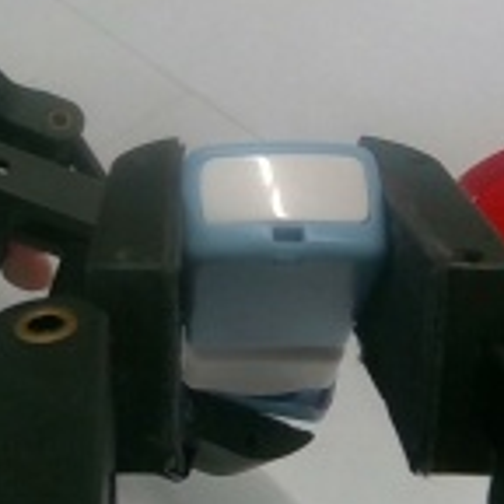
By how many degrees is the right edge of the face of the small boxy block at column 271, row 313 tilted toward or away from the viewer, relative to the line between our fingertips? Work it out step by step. Normal (right, down, forward): [0.05, 0.79, -0.61]
Line between the fingertips: [1.00, 0.00, 0.07]
Result: Away from the viewer by 1°
